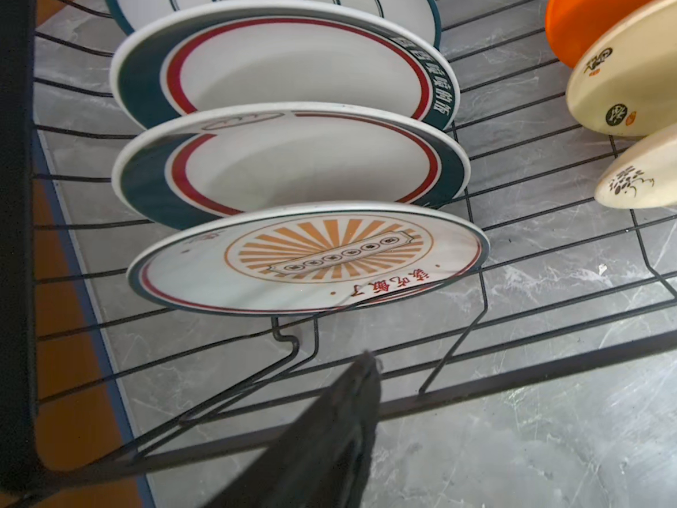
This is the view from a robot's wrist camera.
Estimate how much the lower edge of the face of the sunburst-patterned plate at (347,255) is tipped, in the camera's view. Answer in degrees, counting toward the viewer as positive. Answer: -64
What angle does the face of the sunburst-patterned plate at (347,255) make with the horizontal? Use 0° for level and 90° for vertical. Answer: 64 deg.
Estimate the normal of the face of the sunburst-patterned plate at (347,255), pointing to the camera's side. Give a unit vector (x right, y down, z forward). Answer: x=-0.07, y=0.90, z=-0.44
